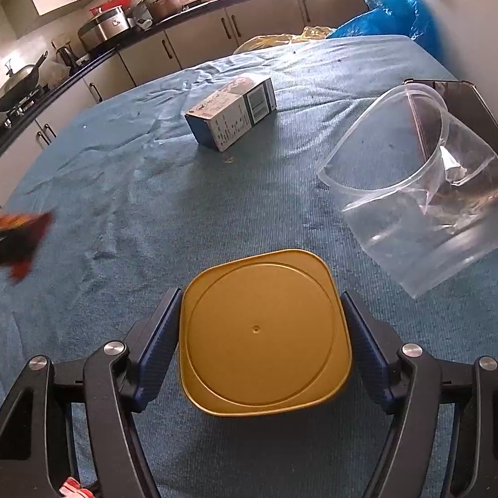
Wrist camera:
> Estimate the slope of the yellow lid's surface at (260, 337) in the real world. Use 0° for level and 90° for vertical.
3°
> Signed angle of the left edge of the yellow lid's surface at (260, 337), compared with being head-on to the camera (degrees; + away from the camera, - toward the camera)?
13
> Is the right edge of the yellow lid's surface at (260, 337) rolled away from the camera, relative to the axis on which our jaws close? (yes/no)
No
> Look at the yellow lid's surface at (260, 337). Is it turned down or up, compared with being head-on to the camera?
Up
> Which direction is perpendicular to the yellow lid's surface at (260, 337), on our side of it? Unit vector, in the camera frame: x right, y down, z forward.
(-0.25, -0.54, -0.80)
